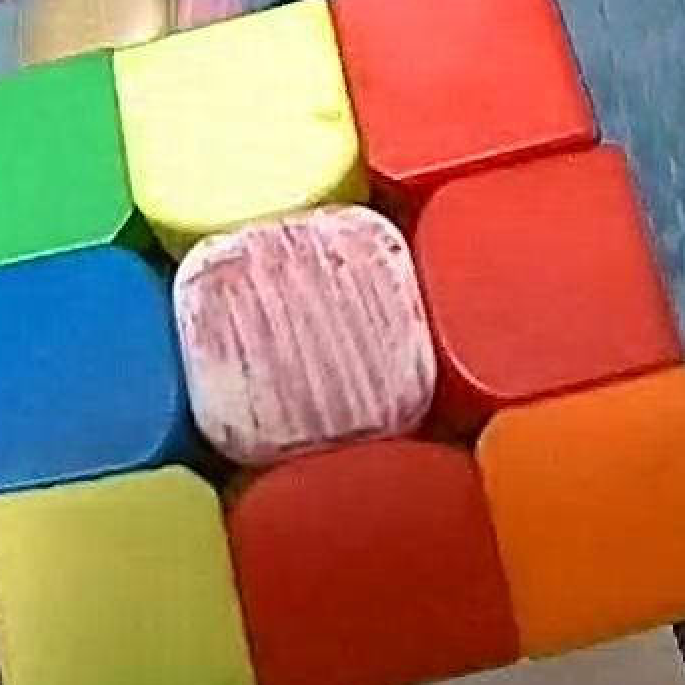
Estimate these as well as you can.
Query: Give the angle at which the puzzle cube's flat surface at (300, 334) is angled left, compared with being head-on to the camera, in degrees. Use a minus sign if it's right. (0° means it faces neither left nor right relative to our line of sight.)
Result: 5
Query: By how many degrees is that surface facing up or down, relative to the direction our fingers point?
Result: Up by 35 deg.
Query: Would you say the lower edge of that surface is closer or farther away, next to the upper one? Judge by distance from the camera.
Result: Closer.
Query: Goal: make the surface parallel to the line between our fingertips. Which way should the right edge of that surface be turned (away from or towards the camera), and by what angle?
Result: Turn it away from the camera by 3 deg.
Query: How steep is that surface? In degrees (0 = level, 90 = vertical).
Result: 13 deg.
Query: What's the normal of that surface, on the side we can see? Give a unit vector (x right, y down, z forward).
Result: (-0.06, -0.15, -0.99)
